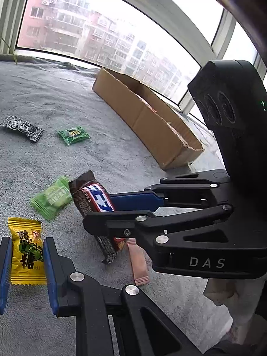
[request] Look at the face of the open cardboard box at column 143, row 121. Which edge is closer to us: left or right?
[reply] right
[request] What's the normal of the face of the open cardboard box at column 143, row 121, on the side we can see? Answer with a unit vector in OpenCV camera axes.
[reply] [-0.63, 0.18, -0.75]
